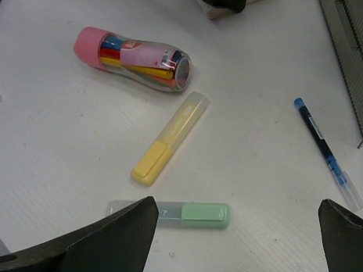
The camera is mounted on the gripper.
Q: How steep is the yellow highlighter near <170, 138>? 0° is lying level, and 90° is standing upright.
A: 5 degrees
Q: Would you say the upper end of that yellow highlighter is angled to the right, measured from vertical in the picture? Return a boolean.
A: True
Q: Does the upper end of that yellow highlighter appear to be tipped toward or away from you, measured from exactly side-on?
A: Away
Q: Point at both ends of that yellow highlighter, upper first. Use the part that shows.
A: <201, 94> and <139, 182>
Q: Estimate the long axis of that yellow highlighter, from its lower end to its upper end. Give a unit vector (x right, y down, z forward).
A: x=0.51, y=-0.75, z=0.41
